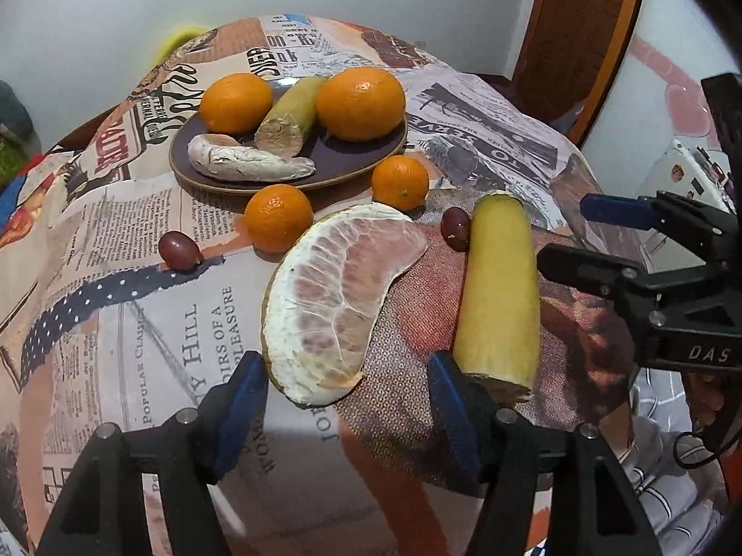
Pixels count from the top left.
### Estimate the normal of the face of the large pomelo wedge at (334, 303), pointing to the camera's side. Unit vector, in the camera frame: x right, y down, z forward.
x=0.41, y=-0.43, z=-0.80

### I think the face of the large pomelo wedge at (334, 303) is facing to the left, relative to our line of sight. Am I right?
no

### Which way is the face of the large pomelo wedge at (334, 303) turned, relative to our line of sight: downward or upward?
upward

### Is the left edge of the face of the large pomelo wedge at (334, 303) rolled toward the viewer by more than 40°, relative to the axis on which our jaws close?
no

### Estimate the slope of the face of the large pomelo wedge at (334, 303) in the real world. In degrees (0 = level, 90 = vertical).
21°

